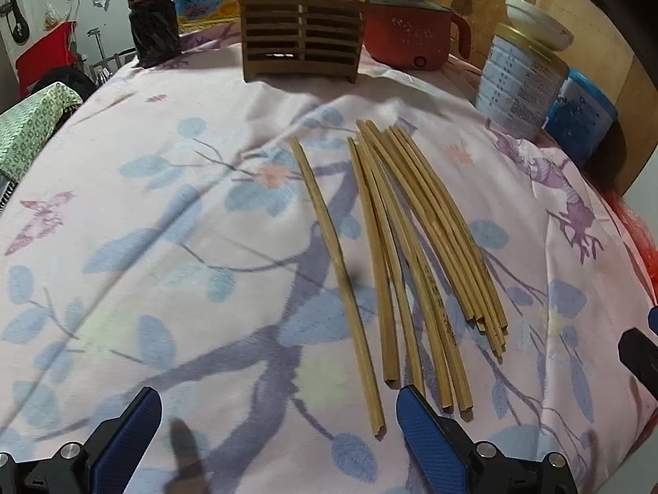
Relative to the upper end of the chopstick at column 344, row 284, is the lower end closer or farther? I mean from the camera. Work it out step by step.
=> Ends: lower column 381, row 435; upper column 294, row 136
Axis, upper to lower (right, down, forward): [0.24, 0.80, -0.55]
Result: Closer
